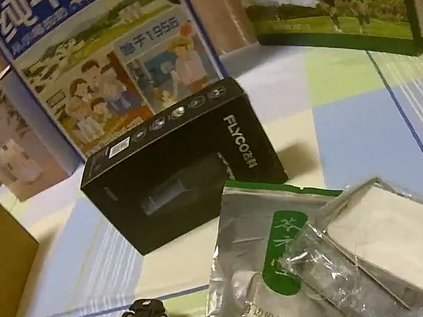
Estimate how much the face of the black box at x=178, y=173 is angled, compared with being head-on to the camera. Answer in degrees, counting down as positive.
29
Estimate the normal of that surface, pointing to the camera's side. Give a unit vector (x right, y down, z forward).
[0.13, 0.45, -0.88]
